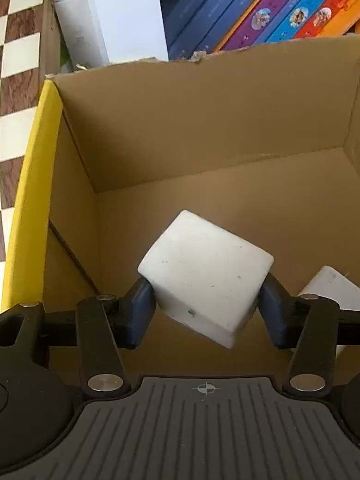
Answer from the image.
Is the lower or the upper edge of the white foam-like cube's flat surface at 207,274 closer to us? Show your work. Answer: Normal (right, down, forward): [-0.08, -0.48, -0.87]
Result: The lower edge
